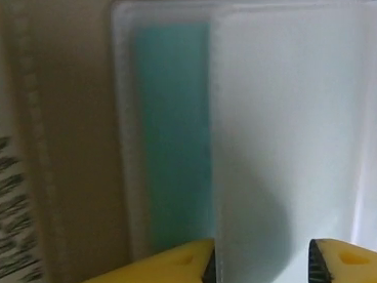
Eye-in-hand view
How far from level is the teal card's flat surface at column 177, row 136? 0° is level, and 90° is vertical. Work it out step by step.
Normal (right, down, forward): x=0.30, y=0.39, z=-0.87
Up: x=0.49, y=0.31, z=-0.81
Result: 12 degrees
